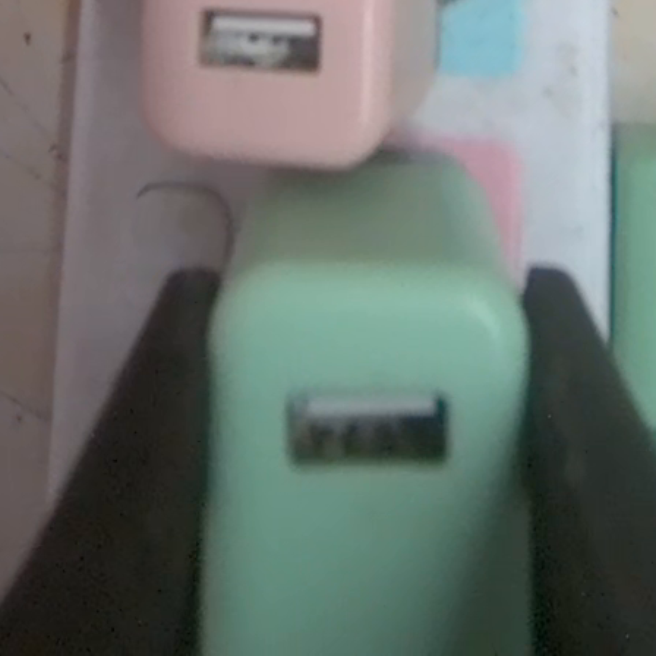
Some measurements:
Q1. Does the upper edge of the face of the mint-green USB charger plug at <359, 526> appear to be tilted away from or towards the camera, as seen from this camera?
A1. towards

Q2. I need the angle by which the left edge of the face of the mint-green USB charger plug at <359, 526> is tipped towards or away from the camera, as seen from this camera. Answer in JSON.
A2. {"direction": "away", "degrees": 1}

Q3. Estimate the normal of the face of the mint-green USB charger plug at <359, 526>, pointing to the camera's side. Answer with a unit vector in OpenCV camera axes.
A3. x=-0.04, y=0.39, z=-0.92

